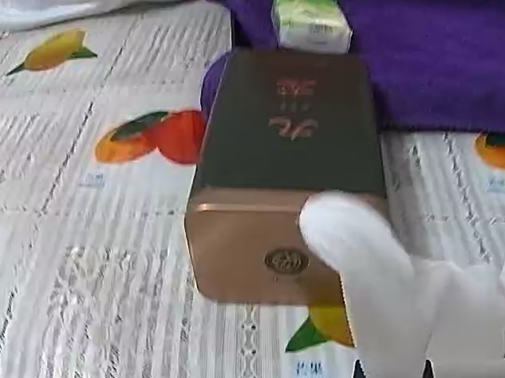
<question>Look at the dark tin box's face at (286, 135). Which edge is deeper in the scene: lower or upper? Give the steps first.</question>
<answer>Normal (right, down, forward): x=-0.04, y=-0.71, z=-0.70
Result: Upper</answer>
